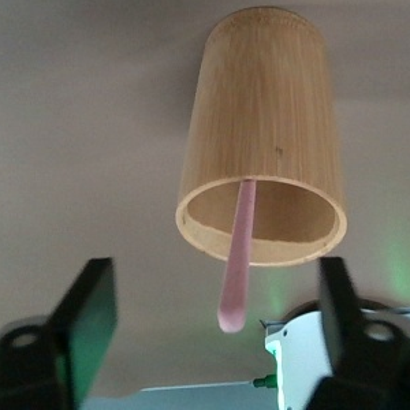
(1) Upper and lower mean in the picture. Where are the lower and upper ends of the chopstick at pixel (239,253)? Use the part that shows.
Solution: (229,333) and (248,179)
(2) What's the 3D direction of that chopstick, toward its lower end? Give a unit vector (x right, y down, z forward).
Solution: (-0.14, 0.59, -0.79)
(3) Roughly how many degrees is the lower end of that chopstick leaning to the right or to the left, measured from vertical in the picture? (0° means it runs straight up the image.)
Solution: 7° left
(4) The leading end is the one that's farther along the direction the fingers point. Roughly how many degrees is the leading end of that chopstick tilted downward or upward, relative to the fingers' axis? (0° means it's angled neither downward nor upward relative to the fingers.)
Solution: 17° up
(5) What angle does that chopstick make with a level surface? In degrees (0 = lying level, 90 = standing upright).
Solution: 71°
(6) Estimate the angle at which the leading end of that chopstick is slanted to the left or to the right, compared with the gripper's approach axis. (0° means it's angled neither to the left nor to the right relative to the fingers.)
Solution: 5° right
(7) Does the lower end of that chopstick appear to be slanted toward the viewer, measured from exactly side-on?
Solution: yes
